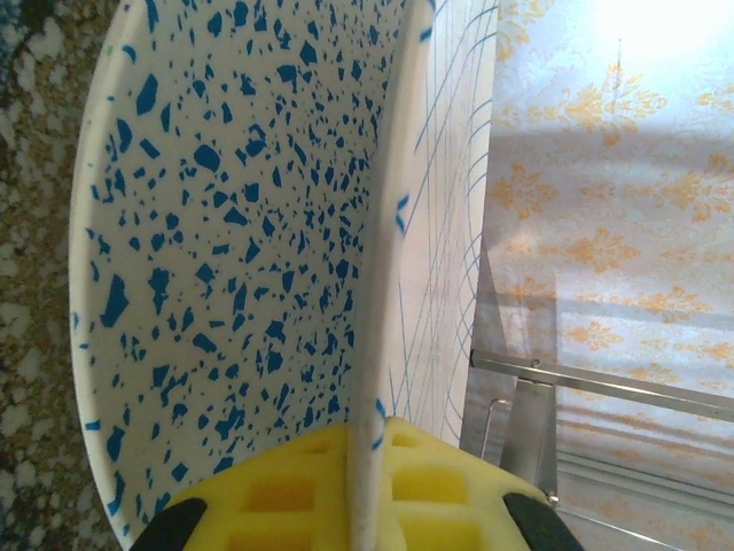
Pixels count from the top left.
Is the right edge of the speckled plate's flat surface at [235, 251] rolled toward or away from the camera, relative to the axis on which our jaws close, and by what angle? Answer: away from the camera by 66 degrees
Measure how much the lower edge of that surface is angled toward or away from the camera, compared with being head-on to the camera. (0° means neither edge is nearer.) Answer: away from the camera by 9 degrees
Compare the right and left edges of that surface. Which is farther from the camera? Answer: the right edge
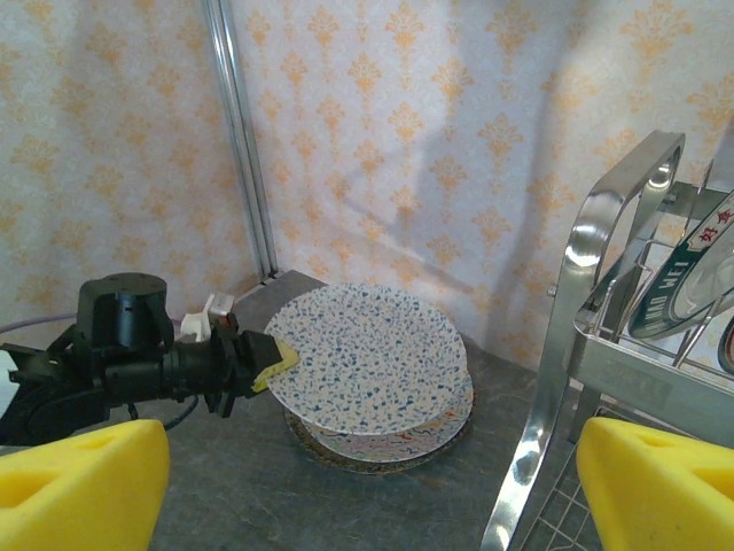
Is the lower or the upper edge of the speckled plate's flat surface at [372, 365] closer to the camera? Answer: the lower edge
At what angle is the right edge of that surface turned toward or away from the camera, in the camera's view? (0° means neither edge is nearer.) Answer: away from the camera by 1 degree
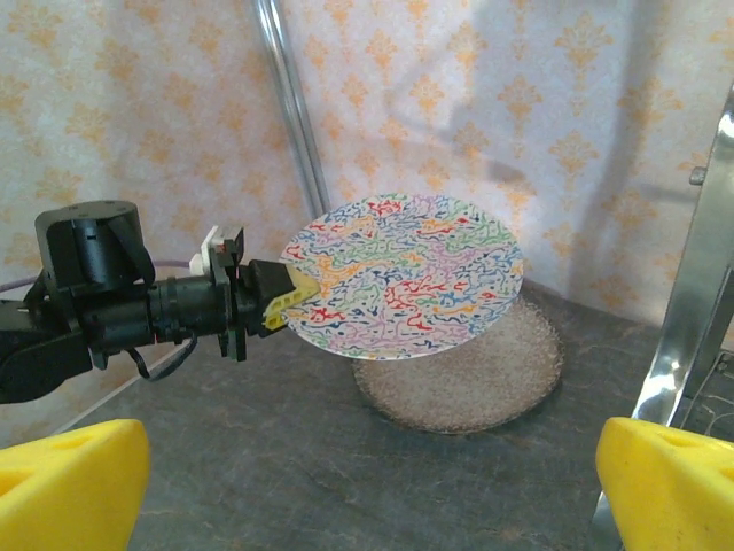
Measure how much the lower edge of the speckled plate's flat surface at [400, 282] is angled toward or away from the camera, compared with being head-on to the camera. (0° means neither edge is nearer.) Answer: toward the camera by 47 degrees
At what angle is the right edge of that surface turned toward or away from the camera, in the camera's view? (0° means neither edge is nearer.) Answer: toward the camera by 10 degrees
